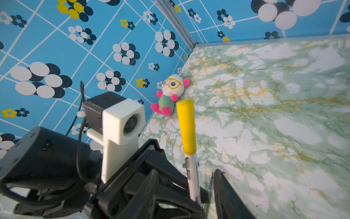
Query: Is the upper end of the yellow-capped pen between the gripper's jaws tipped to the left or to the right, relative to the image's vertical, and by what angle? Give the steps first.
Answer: Ends: upper <185, 99>; lower <196, 204>
Result: 6° to the left
